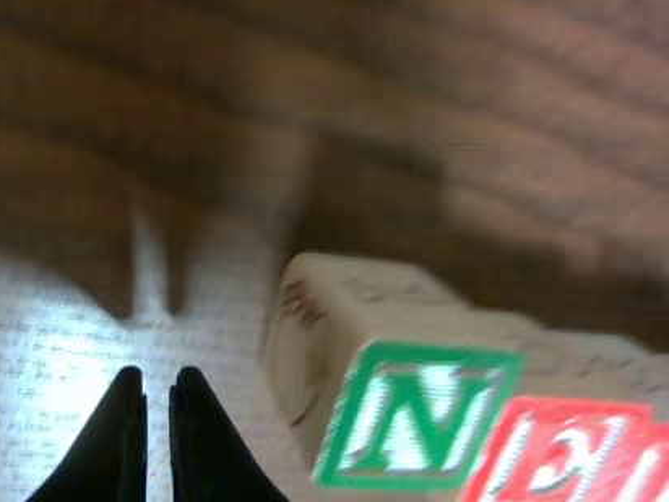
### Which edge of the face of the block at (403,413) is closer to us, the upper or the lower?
The upper edge.

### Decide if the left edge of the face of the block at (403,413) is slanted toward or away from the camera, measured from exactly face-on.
Toward the camera.

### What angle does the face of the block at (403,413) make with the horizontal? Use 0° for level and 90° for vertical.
4 deg.

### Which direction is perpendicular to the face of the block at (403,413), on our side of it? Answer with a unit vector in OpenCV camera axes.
(0.39, 0.36, -0.85)

